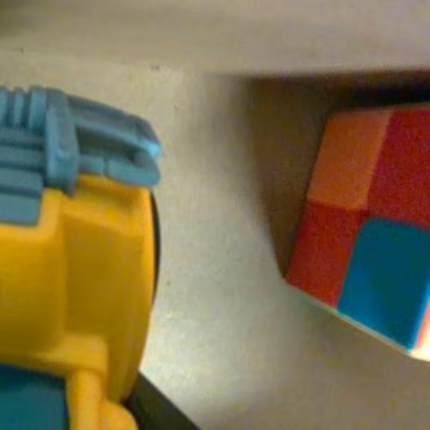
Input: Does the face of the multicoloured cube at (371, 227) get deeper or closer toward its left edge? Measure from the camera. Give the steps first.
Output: Normal (right, down, forward): [-0.92, -0.18, -0.35]
Result: deeper
